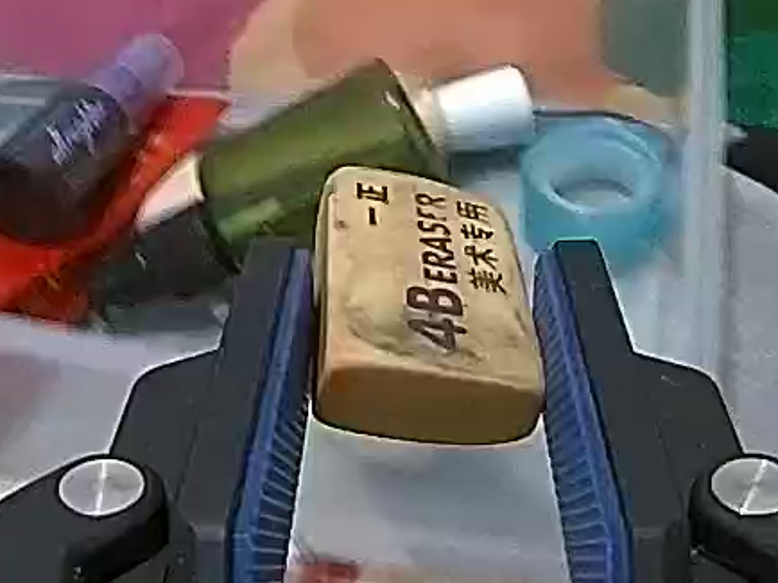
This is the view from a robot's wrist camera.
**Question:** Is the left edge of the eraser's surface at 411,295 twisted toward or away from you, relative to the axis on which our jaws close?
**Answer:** toward

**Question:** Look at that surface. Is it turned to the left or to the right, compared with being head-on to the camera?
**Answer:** right

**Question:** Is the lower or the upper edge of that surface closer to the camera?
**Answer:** lower

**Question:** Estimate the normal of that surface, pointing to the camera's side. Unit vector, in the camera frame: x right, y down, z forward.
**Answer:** (0.15, -0.61, -0.78)

